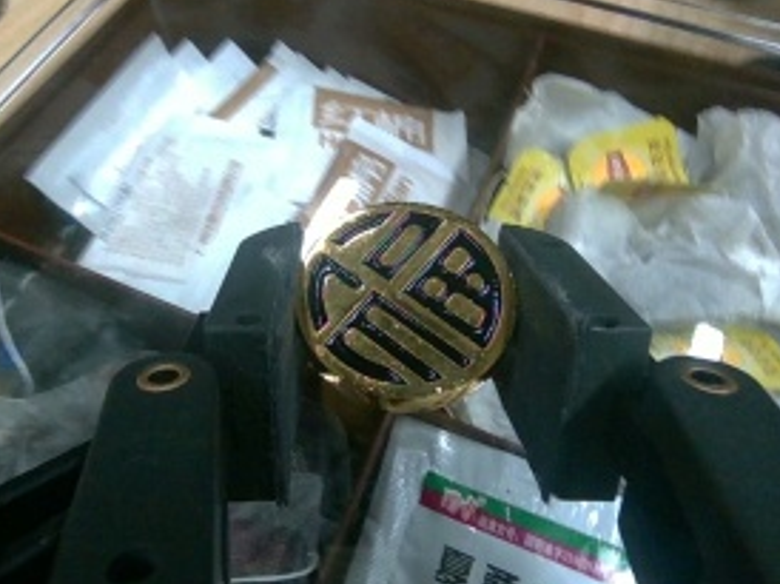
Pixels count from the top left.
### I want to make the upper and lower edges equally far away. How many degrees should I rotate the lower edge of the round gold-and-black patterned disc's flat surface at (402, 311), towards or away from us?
turn it 16° away from us

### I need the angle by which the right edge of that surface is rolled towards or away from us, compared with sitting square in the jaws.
5° towards

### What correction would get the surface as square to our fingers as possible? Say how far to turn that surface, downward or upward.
turn it 39° down

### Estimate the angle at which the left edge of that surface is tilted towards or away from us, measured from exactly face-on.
1° towards

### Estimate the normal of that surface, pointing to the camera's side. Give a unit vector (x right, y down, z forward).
(-0.01, -0.31, -0.95)

